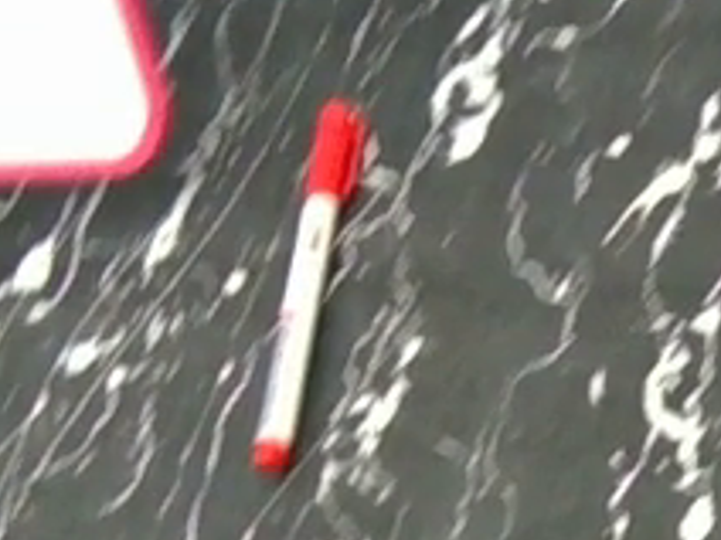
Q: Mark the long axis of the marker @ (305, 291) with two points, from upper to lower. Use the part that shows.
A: (345, 103) and (267, 473)
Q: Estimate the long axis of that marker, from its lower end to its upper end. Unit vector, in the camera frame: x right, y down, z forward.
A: (0.18, -0.79, 0.58)
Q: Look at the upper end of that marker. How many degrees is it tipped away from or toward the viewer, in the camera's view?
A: away from the viewer by 35 degrees
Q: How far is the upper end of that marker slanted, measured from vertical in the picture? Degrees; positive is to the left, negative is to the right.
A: -12
